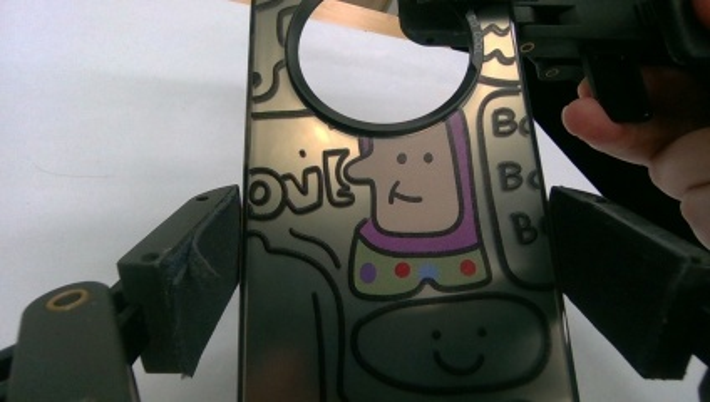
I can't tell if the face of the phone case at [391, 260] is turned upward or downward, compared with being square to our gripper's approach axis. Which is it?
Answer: Upward
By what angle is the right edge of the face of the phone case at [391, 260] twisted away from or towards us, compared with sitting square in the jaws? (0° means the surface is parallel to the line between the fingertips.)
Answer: 2° towards us
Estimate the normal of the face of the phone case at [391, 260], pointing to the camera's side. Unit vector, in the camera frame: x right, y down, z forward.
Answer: [-0.03, -0.22, -0.97]
